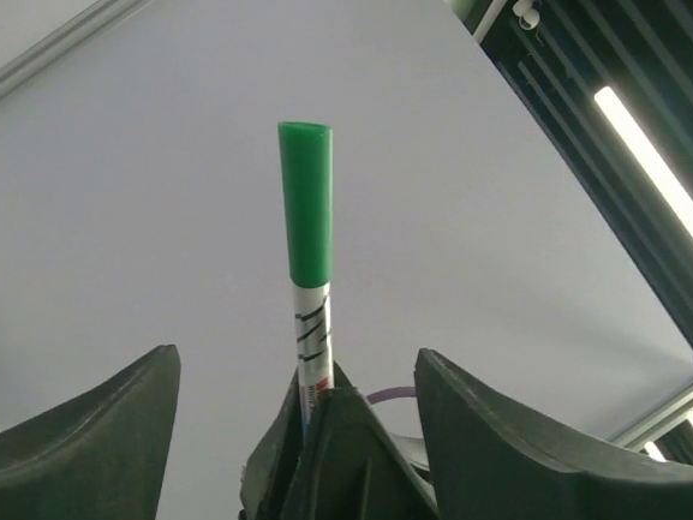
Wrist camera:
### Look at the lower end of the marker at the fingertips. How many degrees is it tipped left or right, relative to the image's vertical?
Right by 2 degrees

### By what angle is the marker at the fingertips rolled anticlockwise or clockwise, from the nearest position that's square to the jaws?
Anticlockwise by 2 degrees

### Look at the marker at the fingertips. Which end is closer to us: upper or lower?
The upper end

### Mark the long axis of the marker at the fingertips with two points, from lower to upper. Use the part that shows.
(316, 431) and (303, 122)

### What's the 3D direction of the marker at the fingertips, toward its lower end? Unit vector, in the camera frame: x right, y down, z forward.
x=0.00, y=0.84, z=0.54

